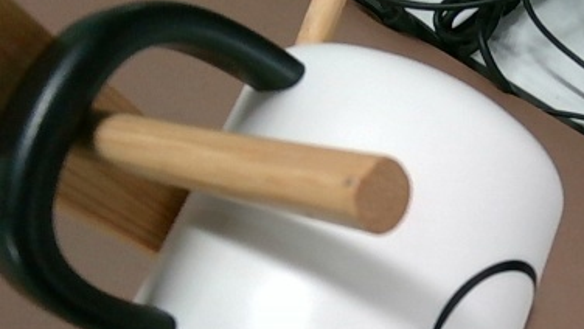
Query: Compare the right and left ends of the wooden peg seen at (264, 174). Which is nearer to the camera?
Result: right
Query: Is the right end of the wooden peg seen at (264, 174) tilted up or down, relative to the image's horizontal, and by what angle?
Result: down by 11°
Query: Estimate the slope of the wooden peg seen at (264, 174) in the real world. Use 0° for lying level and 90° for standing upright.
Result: 24°
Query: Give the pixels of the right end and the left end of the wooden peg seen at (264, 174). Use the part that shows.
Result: (408, 203) and (92, 140)
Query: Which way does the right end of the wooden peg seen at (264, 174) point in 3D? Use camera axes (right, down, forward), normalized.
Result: [0.65, 0.10, -0.75]
